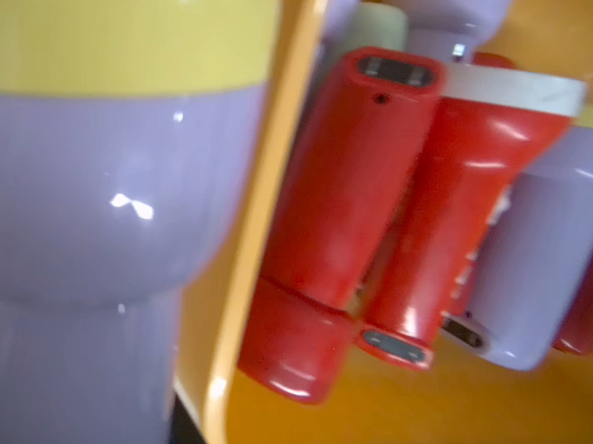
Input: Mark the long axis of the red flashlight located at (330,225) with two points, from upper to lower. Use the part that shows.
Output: (389,49) and (275,391)
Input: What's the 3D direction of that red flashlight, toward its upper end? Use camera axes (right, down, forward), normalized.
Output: [0.32, -0.95, 0.04]
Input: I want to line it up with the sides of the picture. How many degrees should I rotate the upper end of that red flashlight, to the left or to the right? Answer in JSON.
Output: {"turn": "left", "degrees": 18}
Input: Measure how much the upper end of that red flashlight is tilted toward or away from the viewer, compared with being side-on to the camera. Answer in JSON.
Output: {"direction": "away", "degrees": 4}
